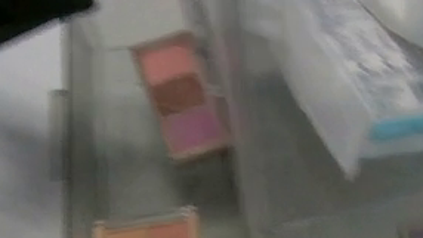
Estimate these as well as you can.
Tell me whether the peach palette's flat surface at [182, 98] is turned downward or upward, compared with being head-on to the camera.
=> upward
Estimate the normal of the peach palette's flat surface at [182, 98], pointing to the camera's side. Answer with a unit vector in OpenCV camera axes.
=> [-0.16, -0.64, -0.75]
